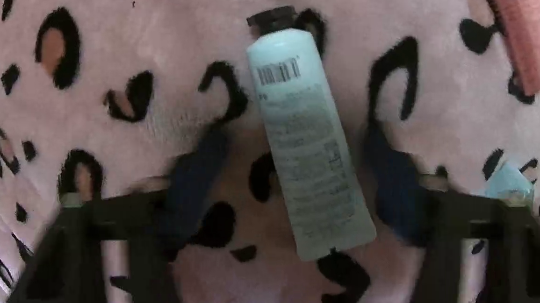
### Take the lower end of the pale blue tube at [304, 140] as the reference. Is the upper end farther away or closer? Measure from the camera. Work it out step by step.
Ends: upper [271, 25]; lower [338, 254]
Axis, lower to upper (right, down, forward): (-0.28, -0.89, -0.36)
Result: closer

